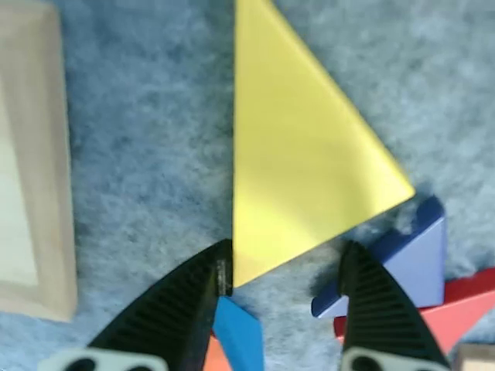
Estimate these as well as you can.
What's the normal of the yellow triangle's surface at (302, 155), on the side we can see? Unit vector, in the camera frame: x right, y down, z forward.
(-0.13, 0.58, -0.80)
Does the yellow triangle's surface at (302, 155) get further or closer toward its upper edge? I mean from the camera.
closer
